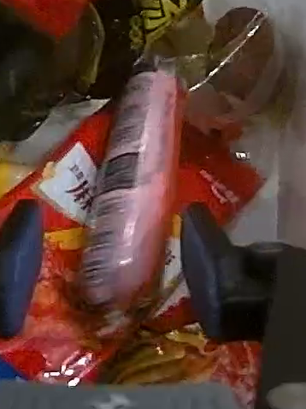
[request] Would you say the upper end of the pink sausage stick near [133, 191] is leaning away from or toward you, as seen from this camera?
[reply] Away.
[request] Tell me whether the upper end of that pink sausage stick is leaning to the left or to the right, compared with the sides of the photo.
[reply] Right.
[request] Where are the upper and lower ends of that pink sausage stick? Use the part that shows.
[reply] [154, 67] and [111, 314]
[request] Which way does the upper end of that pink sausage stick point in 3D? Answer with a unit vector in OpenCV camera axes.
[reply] x=0.13, y=-0.87, z=0.47
